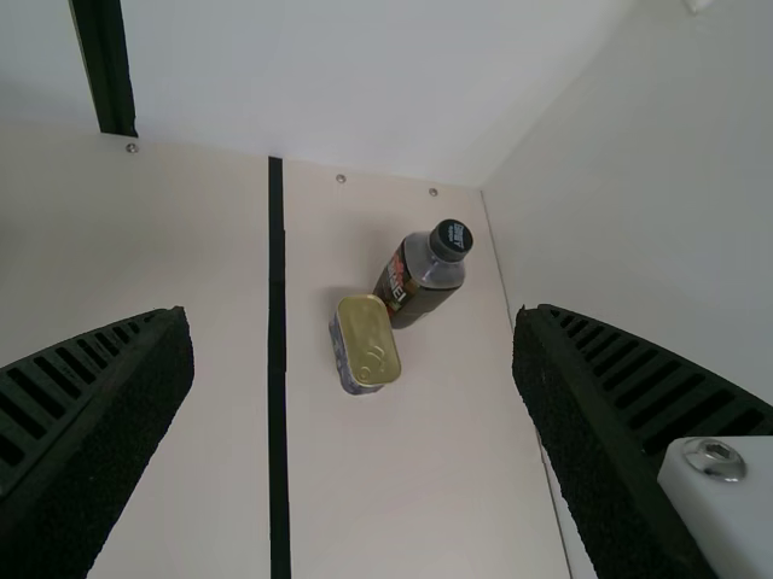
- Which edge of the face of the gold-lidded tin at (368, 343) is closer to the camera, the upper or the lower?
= the lower edge
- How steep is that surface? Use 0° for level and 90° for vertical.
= 4°
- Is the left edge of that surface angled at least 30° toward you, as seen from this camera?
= nope
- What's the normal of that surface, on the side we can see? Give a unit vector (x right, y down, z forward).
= x=0.28, y=-0.42, z=-0.86
